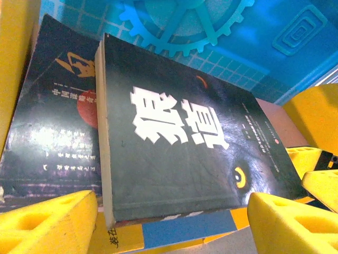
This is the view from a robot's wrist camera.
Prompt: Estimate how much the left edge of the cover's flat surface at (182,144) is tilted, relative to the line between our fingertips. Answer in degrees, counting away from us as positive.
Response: -33

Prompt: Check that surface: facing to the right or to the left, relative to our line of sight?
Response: right

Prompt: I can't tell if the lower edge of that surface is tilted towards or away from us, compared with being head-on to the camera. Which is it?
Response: towards

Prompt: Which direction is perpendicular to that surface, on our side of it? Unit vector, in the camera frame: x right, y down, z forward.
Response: x=0.53, y=-0.52, z=-0.67

